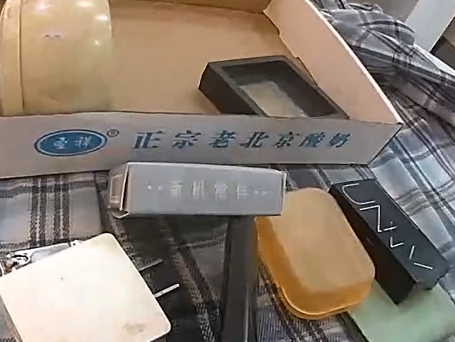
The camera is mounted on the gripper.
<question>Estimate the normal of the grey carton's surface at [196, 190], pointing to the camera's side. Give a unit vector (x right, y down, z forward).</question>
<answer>x=0.39, y=-0.14, z=-0.91</answer>
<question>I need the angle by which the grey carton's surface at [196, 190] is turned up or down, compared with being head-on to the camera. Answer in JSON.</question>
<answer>{"direction": "up", "degrees": 7}</answer>
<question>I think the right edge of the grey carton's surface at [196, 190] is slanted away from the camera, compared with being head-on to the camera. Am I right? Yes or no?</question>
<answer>Yes.</answer>
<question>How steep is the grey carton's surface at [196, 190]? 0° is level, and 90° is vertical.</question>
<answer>36°.</answer>
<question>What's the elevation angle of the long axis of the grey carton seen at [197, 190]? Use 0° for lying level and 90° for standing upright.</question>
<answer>0°.</answer>
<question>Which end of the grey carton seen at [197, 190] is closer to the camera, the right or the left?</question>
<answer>Left.</answer>
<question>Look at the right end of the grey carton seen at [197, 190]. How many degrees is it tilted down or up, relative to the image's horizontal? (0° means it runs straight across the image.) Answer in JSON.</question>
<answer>{"direction": "down", "degrees": 2}</answer>
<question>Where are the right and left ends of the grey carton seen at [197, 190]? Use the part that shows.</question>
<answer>[285, 195] and [108, 188]</answer>
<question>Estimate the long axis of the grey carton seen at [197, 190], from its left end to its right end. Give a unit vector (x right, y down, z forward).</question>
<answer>x=0.92, y=0.06, z=0.38</answer>
